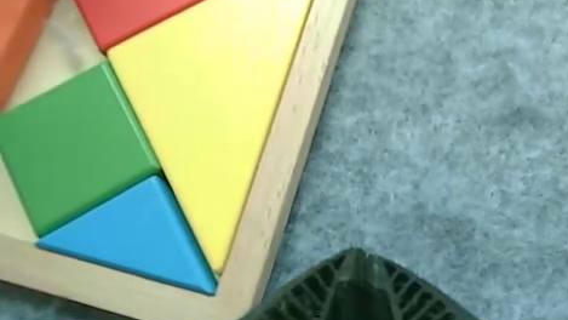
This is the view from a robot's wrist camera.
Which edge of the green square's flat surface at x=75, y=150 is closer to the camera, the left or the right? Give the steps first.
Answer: Normal (right, down, forward): x=-0.21, y=-0.21, z=-0.95
Result: right
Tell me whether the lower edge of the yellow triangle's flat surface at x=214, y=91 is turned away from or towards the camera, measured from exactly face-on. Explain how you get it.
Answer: Normal (right, down, forward): x=-0.19, y=-0.21, z=-0.96
Result: towards
